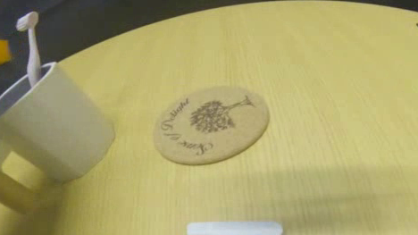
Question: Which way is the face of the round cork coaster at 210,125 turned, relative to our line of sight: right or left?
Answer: left

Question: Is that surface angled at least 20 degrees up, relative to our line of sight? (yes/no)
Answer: yes

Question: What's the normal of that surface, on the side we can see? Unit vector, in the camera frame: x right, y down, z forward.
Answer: (-0.27, -0.70, -0.66)

